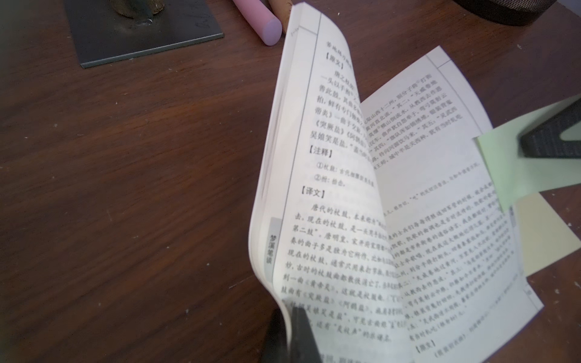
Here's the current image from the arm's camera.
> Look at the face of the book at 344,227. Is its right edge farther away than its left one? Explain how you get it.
Normal (right, down, forward): [0.38, -0.21, -0.90]
Result: Yes
